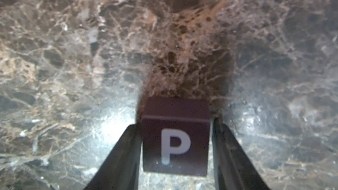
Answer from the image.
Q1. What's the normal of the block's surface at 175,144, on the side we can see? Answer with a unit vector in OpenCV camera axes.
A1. [-0.12, 0.49, -0.86]

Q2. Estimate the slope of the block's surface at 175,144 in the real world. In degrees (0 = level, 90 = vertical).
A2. 3°.

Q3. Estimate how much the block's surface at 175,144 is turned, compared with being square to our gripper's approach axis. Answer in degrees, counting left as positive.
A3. 5

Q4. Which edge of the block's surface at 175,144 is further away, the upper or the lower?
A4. Lower.

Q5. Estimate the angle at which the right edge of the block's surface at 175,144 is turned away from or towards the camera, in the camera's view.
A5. Towards by 7°.

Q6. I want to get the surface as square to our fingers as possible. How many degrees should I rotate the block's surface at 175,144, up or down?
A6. Turn it down by 15°.

